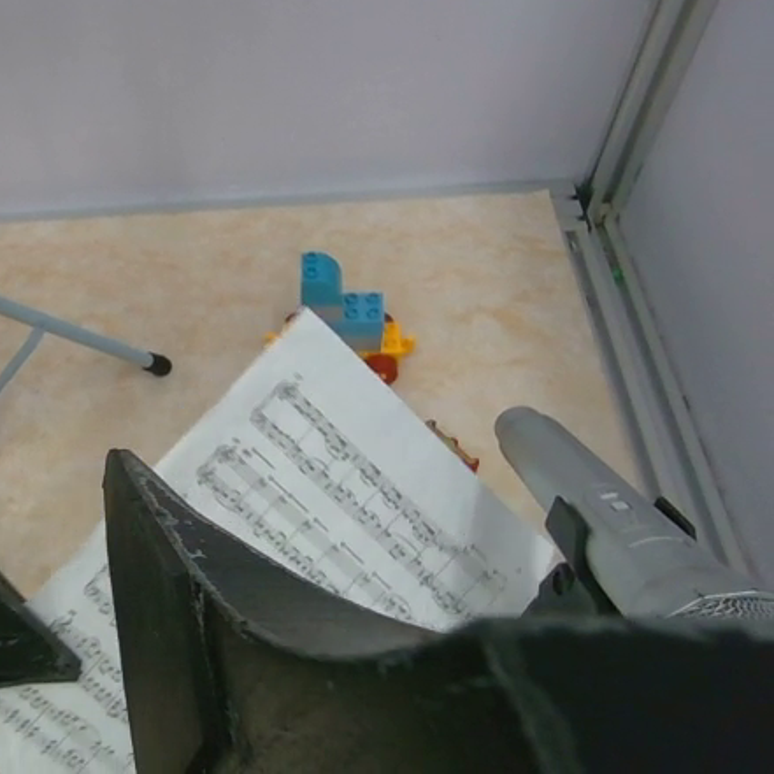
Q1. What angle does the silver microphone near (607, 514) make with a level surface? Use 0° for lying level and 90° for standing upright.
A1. 35°

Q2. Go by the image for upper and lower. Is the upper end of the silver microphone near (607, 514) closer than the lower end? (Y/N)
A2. N

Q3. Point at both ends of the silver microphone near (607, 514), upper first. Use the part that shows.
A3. (506, 410) and (730, 640)

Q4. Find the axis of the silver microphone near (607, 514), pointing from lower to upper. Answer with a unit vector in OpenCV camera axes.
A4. (-0.17, -0.31, 0.94)

